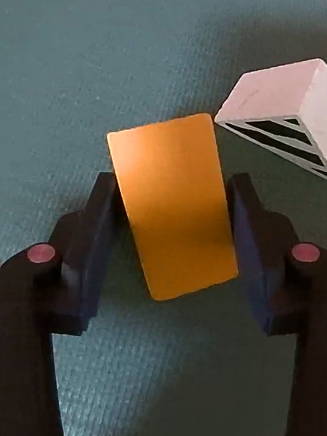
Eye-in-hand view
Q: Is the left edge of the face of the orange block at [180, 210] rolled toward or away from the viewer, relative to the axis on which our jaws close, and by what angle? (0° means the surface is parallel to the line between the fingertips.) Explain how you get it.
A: Normal (right, down, forward): [0.17, 0.39, -0.90]
Line between the fingertips: [1.00, 0.01, -0.02]
Result: 11 degrees toward.
